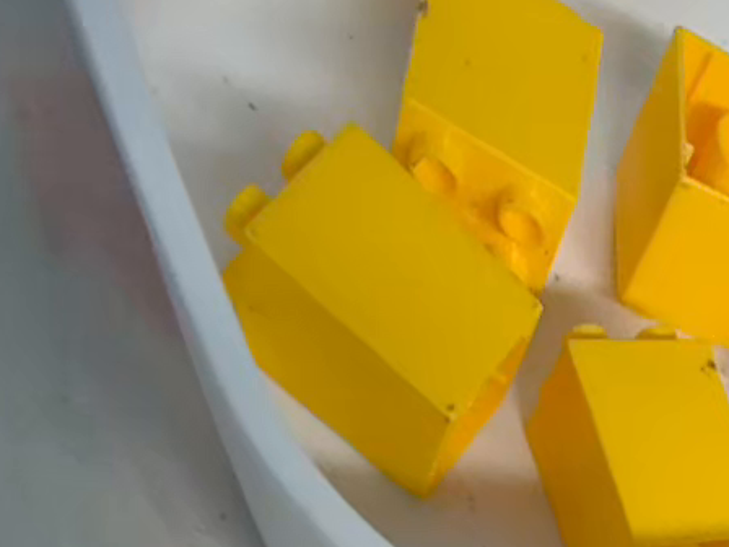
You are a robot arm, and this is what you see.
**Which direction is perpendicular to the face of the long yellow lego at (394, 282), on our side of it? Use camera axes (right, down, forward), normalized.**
x=0.20, y=-0.52, z=-0.83

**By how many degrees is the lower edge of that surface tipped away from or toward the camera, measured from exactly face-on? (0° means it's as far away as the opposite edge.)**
32° toward

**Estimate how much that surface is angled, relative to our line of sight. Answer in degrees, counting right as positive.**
15

